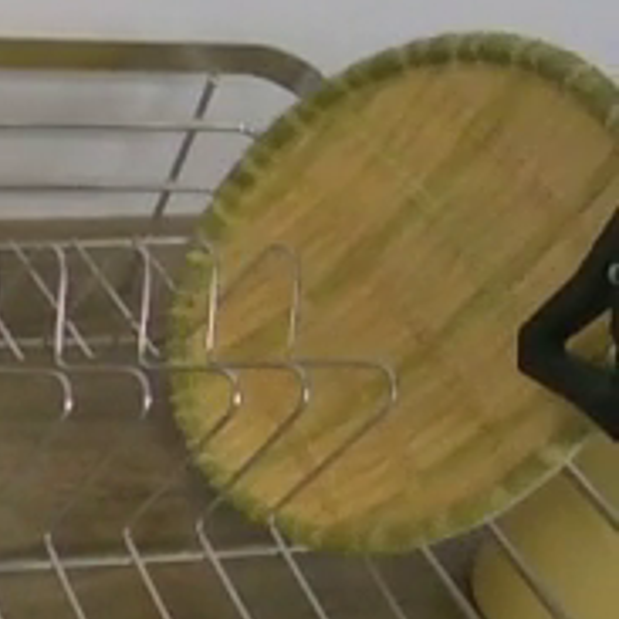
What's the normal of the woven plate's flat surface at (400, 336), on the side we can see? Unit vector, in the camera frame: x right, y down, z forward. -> (-0.61, -0.29, -0.74)
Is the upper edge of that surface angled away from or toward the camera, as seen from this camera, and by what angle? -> 20° away from the camera.
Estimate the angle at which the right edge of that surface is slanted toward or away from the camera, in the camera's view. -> 36° toward the camera.
